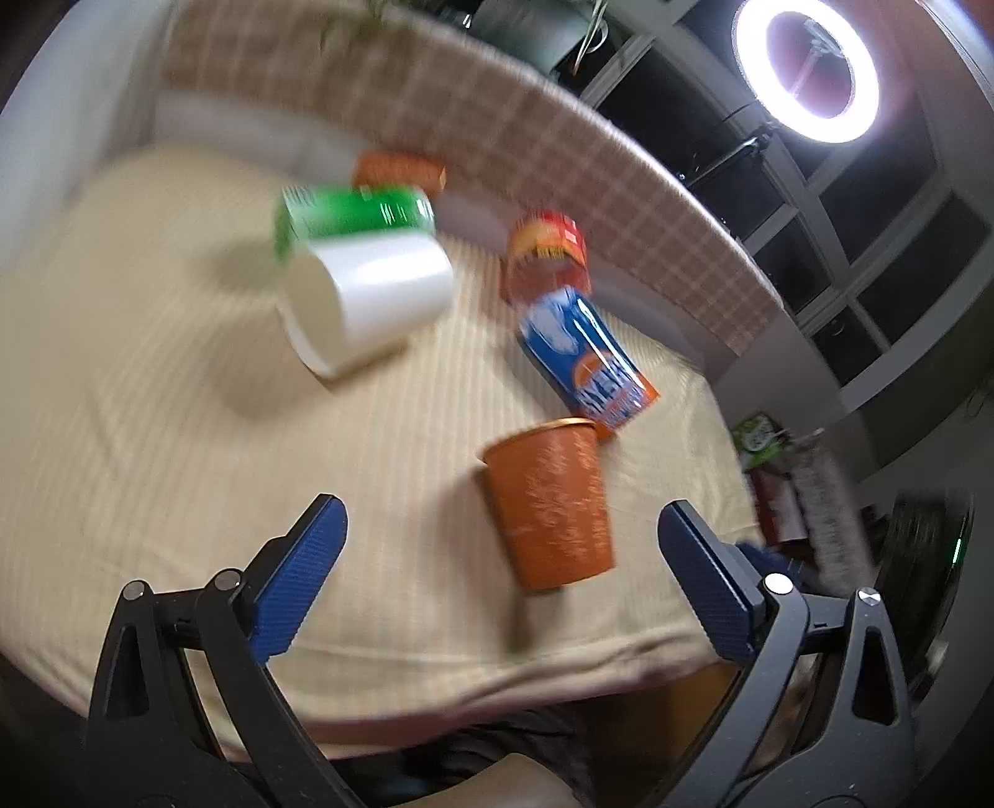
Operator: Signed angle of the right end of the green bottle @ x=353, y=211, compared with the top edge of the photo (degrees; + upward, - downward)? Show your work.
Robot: Ends: right x=434, y=206; left x=272, y=222
Result: 6
